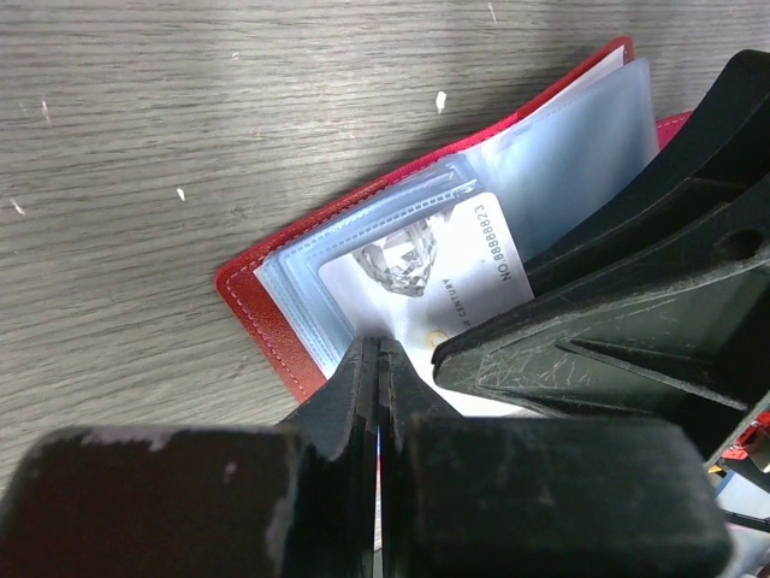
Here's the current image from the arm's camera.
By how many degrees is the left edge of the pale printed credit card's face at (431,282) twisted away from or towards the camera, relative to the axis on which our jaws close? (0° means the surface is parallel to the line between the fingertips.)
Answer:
towards by 1 deg
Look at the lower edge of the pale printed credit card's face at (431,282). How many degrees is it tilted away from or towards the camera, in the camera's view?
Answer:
away by 26 deg
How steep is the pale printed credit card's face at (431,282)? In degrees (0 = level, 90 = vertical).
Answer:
26 deg
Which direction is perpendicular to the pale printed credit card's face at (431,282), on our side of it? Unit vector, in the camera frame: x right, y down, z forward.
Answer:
x=0.02, y=0.45, z=-0.89
